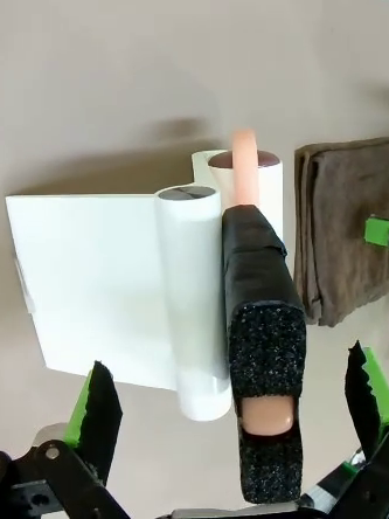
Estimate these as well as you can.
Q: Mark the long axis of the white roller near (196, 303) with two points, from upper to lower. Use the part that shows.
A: (185, 185) and (208, 420)
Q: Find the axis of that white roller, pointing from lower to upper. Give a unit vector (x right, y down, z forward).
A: x=-0.09, y=-0.92, z=-0.38
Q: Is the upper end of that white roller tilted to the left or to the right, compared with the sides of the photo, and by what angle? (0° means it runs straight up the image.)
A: To the left by 6°
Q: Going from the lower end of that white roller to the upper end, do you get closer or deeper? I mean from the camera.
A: Closer
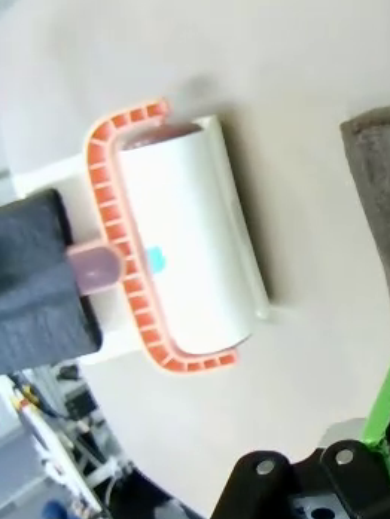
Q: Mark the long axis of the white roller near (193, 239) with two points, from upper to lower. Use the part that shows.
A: (167, 128) and (225, 348)
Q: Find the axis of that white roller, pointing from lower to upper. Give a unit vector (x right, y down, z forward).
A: x=-0.26, y=-0.94, z=-0.22
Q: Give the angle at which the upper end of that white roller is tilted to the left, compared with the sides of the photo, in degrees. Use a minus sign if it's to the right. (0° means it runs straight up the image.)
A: 15
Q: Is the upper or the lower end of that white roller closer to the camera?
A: The upper end
